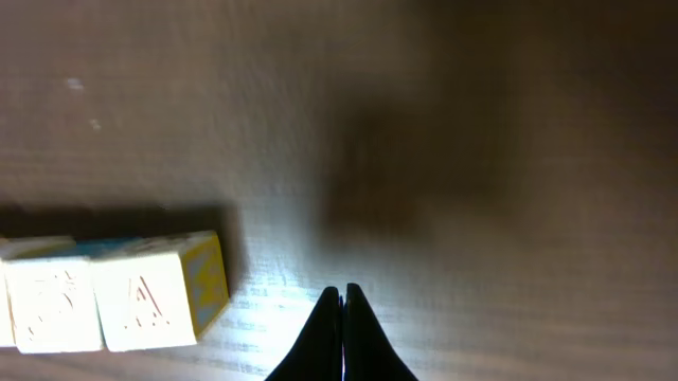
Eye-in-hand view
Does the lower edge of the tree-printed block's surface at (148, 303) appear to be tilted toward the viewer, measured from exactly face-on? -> No.
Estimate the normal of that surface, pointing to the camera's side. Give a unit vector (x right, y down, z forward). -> x=-0.03, y=0.08, z=-1.00
